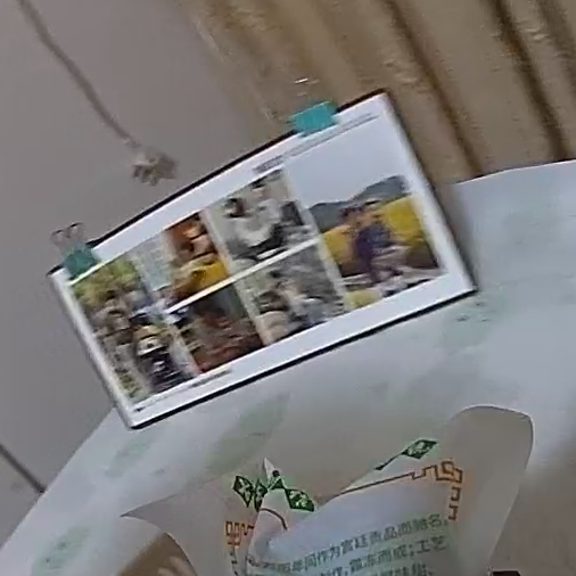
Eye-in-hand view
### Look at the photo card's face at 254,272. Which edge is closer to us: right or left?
the right edge

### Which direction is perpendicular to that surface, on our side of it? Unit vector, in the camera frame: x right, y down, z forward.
(-0.30, 0.25, -0.92)

